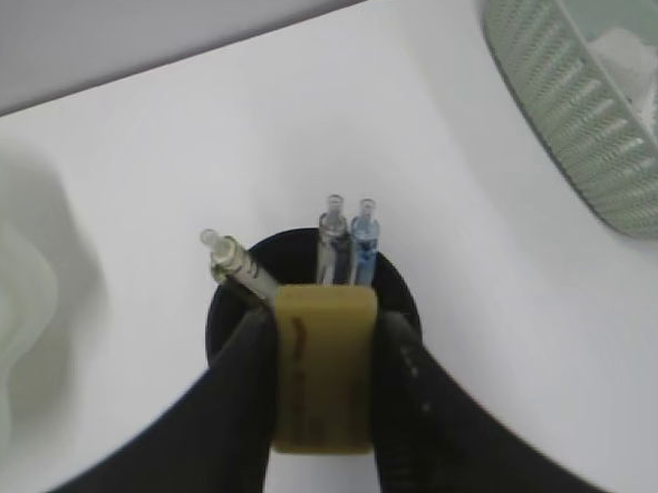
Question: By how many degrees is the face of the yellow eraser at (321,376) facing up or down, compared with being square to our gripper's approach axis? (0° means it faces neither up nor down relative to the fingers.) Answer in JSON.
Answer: {"direction": "up", "degrees": 22}

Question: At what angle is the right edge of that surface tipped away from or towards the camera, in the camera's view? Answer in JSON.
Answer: {"direction": "away", "degrees": 1}

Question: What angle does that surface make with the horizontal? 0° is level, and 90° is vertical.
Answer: 15°

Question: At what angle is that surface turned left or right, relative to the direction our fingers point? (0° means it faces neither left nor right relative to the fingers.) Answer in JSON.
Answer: {"direction": "none", "degrees": 0}

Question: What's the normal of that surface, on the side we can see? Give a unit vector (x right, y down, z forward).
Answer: [0.03, 0.06, -1.00]

